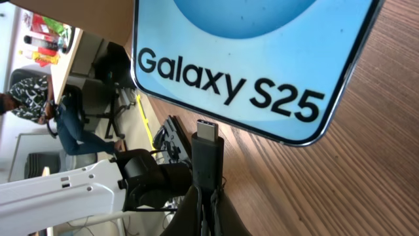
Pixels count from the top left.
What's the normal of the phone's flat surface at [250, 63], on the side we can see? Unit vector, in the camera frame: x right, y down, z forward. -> (-0.42, 0.22, -0.88)
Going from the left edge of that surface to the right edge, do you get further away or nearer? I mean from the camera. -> nearer
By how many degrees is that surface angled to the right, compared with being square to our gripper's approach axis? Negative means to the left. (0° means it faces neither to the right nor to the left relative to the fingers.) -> -25
